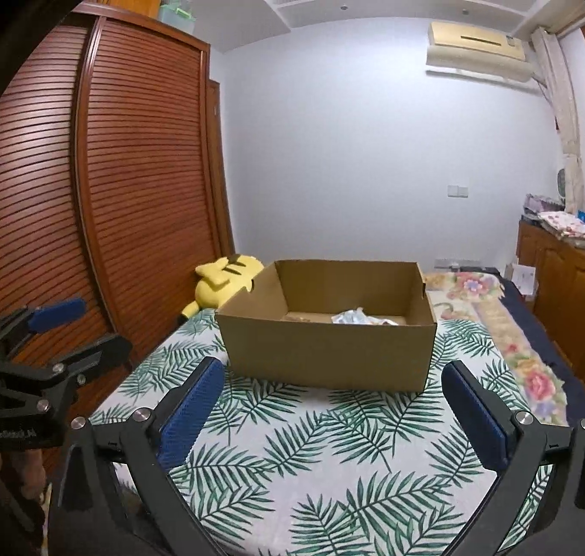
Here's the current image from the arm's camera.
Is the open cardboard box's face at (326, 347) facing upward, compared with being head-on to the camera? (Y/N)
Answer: N
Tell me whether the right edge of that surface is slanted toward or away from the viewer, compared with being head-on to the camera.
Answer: Toward.
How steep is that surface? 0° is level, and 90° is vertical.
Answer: 87°.
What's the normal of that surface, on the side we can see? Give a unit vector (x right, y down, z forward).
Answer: [-0.31, 0.42, -0.85]
